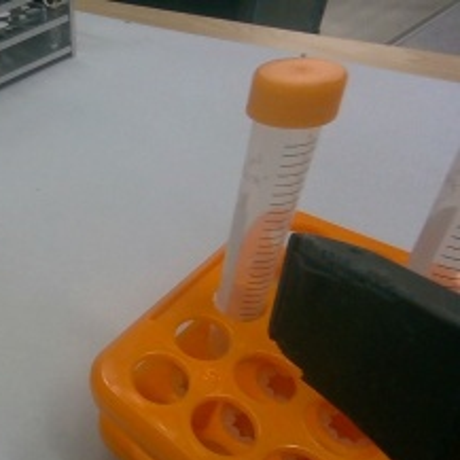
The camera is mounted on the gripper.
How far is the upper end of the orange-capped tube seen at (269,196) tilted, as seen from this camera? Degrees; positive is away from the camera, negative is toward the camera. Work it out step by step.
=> Ends: upper (306,58); lower (235,318)
Axis, lower to upper (right, down, forward): x=0.15, y=-0.78, z=-0.61
Result: -36
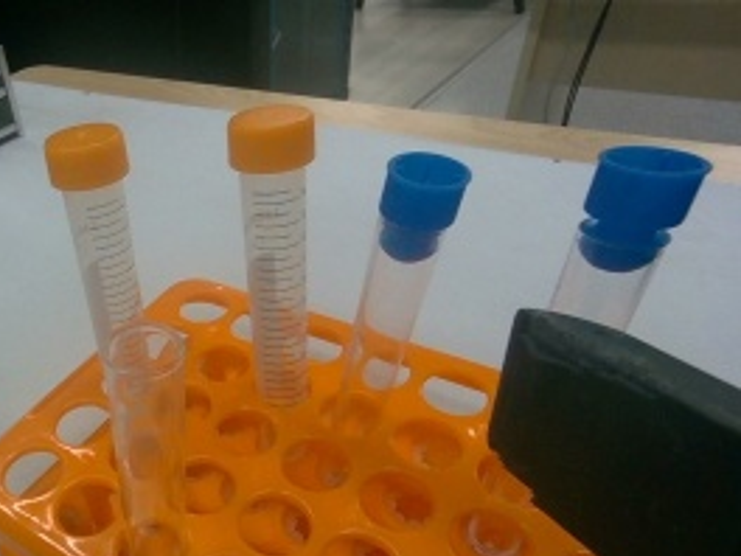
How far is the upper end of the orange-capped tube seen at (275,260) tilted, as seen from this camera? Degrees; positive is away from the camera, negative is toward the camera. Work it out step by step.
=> Ends: upper (271,106); lower (280,405)
Axis, lower to upper (right, down, forward): x=0.04, y=-0.86, z=-0.50
Result: -30
